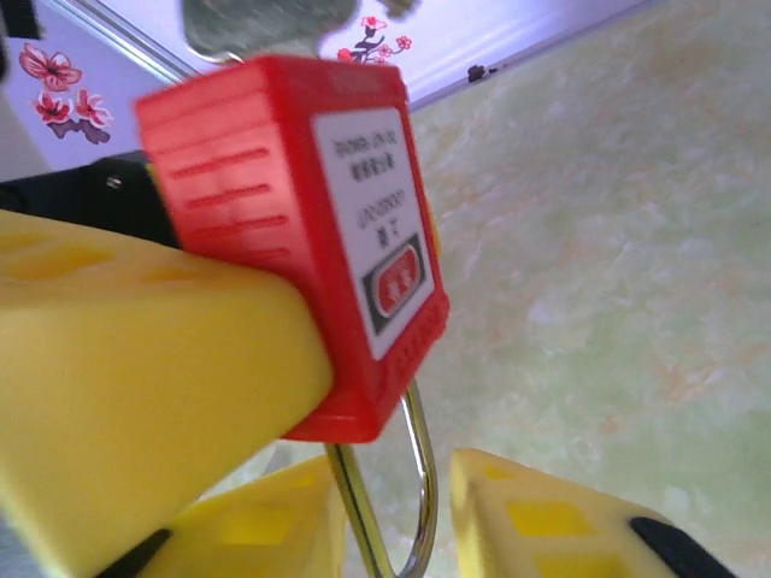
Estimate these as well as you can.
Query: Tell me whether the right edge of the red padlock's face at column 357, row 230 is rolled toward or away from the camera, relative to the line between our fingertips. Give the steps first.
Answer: Normal (right, down, forward): x=0.89, y=-0.09, z=-0.44
Line between the fingertips: x=1.00, y=-0.03, z=-0.02
Result: Away
